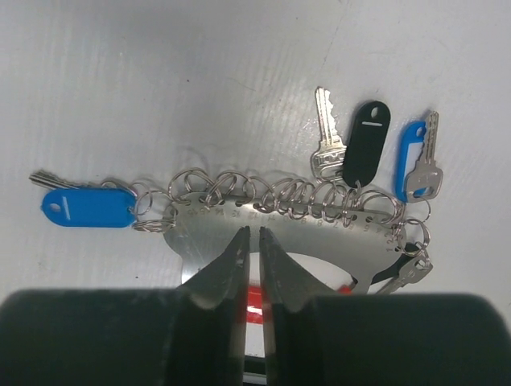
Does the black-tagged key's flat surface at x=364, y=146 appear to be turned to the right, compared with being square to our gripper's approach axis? yep
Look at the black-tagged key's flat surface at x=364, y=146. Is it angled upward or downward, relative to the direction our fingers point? up
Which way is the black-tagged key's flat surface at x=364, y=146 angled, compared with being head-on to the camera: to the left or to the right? right
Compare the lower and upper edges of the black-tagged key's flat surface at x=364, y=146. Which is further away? lower
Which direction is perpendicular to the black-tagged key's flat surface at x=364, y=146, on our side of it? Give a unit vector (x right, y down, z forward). (0.12, 0.36, -0.93)
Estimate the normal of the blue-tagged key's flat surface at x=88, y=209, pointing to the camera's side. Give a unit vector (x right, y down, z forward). (0.11, 0.31, -0.95)
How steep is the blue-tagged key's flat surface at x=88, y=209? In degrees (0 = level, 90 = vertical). 3°
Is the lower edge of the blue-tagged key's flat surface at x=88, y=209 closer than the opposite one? nope
